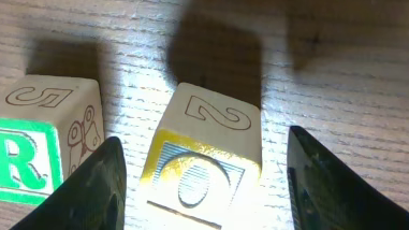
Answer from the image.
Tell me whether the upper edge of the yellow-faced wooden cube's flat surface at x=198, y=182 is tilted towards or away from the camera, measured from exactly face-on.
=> towards
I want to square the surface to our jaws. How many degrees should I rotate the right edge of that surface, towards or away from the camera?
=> turn it 6° away from the camera
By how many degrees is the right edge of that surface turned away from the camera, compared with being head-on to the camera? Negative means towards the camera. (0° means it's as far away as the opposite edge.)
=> -8
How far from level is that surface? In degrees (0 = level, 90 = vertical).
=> 6°
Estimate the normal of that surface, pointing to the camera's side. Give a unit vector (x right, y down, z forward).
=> (-0.10, 0.40, -0.91)
